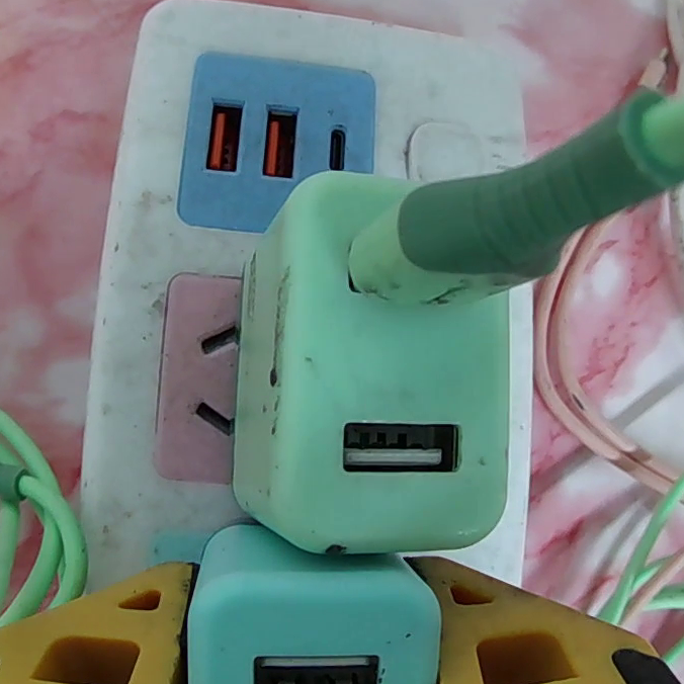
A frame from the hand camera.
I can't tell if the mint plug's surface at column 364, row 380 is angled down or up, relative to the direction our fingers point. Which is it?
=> up
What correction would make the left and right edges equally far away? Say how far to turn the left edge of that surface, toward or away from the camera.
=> turn it away from the camera by 15 deg
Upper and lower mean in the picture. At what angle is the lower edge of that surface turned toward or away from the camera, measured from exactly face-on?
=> toward by 3 deg
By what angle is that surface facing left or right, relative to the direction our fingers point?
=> right by 8 deg
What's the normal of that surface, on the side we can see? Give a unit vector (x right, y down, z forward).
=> [0.22, -0.10, -0.97]
